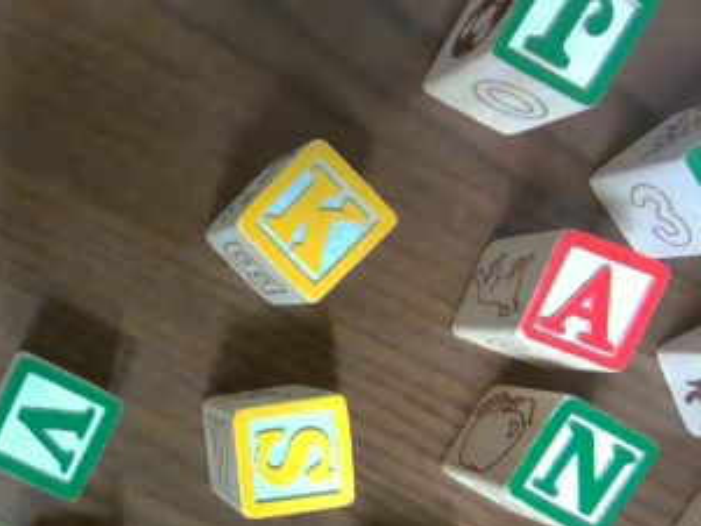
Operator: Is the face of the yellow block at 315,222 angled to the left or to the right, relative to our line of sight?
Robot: to the right
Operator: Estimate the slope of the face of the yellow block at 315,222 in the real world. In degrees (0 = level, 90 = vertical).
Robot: 0°
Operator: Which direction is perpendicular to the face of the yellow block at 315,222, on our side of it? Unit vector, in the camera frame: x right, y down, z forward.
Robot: [0.42, -0.05, -0.91]
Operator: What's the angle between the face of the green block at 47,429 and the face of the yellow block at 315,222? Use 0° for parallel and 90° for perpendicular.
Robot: 0°
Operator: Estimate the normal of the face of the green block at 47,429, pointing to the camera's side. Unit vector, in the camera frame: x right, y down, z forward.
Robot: [0.42, -0.06, -0.91]
